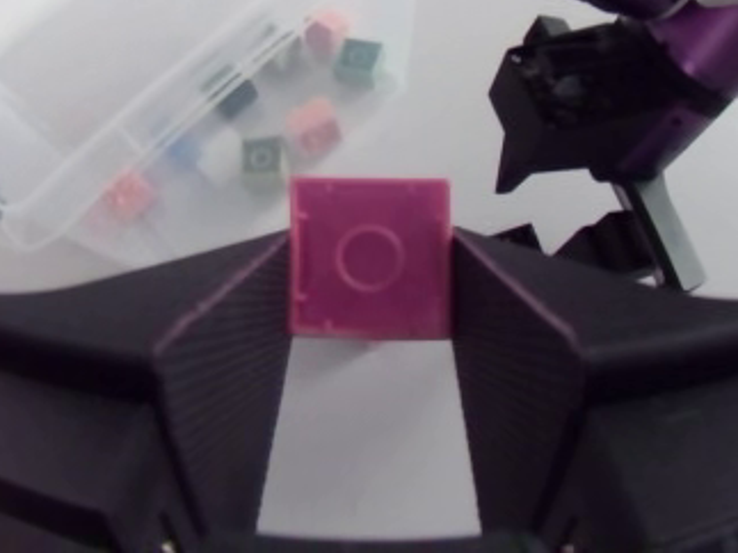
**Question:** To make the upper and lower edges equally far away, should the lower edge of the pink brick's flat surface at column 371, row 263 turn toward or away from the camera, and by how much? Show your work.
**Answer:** Normal (right, down, forward): (-0.01, 0.11, -0.99)
Result: turn it 5 degrees toward the camera

